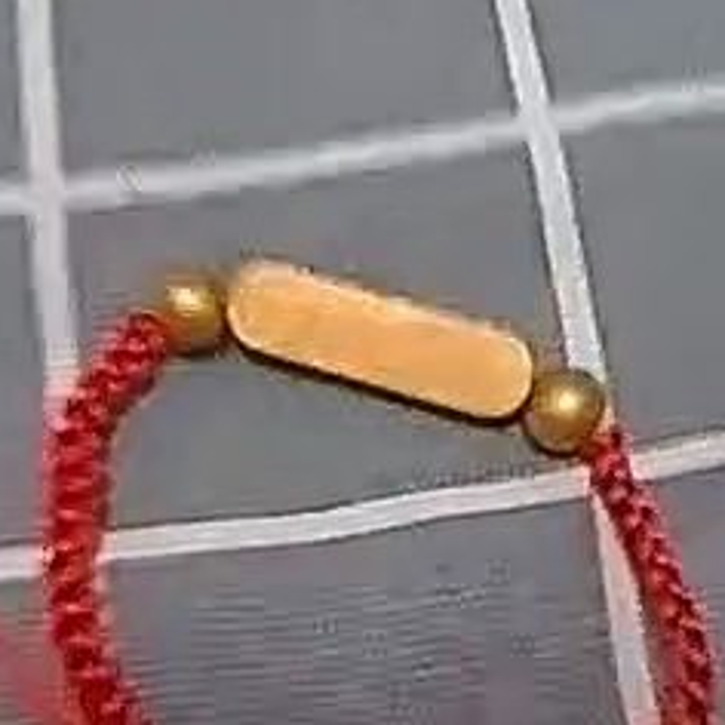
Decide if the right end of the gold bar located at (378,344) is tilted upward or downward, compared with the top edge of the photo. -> Down
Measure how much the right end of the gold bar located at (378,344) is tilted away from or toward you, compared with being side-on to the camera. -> Toward by 1°
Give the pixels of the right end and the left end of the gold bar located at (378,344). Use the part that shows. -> (534,390) and (223,294)
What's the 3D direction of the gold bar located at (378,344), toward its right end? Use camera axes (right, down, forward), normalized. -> (0.95, 0.30, -0.02)
